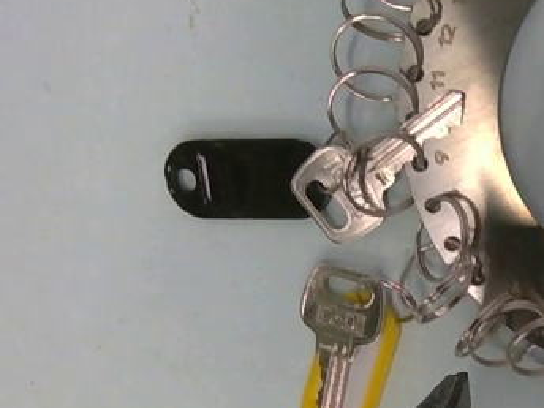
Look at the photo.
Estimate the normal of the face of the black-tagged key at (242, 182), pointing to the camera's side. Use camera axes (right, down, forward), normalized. x=-0.42, y=0.07, z=-0.90
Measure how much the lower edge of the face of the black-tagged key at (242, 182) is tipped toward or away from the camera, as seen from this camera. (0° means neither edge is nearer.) 3° away from the camera
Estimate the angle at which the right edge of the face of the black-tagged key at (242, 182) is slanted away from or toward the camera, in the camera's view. 27° toward the camera
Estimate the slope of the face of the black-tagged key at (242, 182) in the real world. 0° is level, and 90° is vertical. 3°
